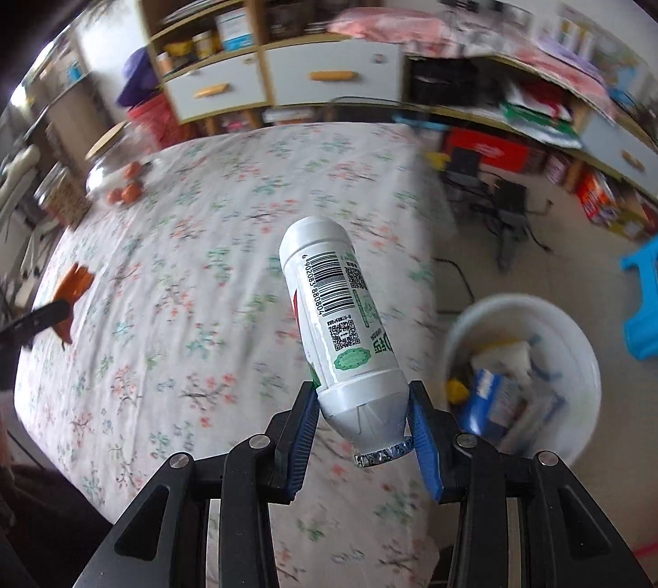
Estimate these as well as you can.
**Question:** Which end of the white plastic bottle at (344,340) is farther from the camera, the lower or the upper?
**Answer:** the upper end

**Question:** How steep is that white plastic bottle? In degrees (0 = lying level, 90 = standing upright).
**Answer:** 4°

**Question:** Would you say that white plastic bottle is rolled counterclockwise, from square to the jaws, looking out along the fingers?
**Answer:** yep

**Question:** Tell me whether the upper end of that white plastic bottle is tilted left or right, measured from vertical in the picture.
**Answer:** left

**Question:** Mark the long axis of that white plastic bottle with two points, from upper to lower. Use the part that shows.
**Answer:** (304,218) and (388,462)

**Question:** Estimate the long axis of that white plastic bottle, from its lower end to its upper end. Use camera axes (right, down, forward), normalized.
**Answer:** x=-0.29, y=-0.86, z=0.42

